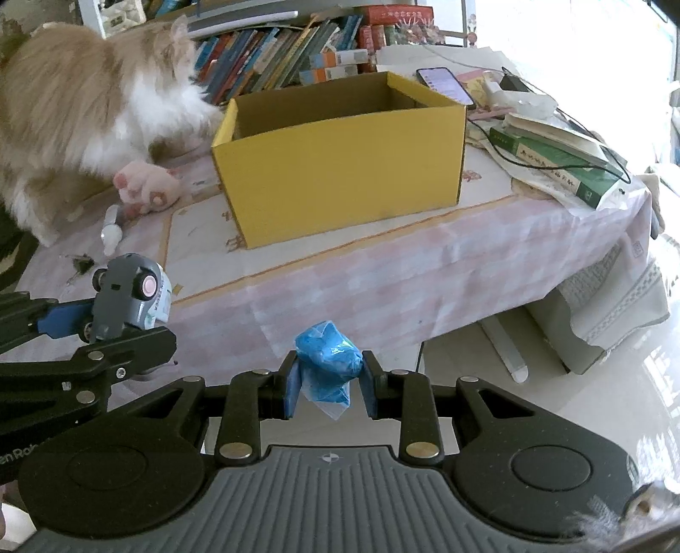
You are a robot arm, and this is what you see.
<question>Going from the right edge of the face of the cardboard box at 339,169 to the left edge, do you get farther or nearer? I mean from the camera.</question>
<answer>Nearer.</answer>
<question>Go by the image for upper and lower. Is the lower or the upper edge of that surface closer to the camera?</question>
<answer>The upper edge.</answer>
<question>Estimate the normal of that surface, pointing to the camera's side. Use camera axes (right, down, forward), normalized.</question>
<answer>(0.22, 0.70, -0.68)</answer>
